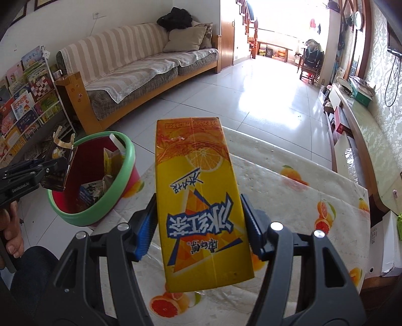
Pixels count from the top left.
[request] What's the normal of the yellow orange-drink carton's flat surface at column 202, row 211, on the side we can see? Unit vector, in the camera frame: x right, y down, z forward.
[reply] x=0.05, y=-0.51, z=-0.86
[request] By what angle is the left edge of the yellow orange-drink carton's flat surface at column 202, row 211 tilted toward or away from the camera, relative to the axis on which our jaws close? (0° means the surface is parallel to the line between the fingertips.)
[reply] toward by 3°
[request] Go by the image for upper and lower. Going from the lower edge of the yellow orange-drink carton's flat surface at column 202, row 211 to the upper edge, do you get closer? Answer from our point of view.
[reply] no
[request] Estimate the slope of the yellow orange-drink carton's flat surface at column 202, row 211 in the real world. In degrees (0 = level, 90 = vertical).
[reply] 9°
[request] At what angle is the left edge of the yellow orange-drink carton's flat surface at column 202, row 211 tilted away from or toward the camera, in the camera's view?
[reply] toward by 4°
